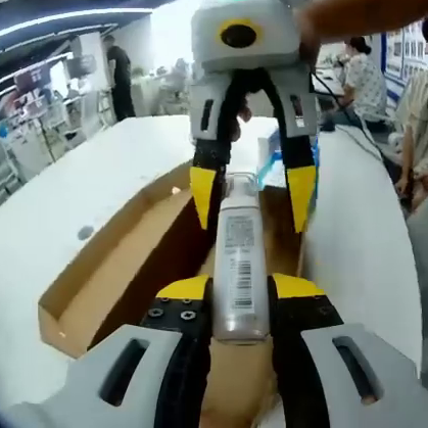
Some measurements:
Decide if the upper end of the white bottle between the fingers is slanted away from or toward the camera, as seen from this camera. away
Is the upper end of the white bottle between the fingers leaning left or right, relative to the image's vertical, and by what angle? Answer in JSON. {"direction": "none", "degrees": 0}
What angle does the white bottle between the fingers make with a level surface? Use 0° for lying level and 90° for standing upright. 3 deg
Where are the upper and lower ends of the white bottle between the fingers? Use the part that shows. column 240, row 174 and column 240, row 343
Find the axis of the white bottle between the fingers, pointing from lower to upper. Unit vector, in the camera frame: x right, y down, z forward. [0.09, -0.72, 0.69]
